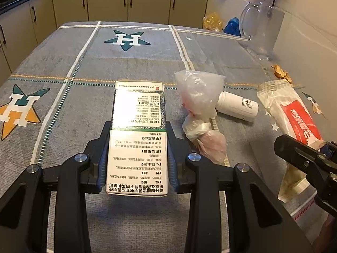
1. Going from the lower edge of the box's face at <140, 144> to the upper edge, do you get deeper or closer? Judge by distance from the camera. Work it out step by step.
Normal (right, down, forward): x=0.23, y=-0.31, z=-0.92
Result: Deeper
